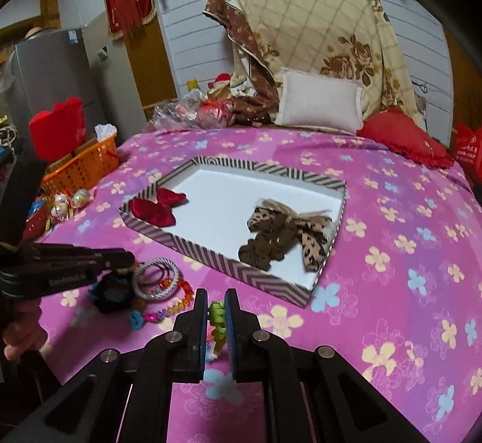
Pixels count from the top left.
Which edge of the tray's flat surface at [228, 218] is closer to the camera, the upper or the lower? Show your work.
Normal (right, down, forward): x=-0.10, y=-0.77, z=-0.63
Result: The lower edge
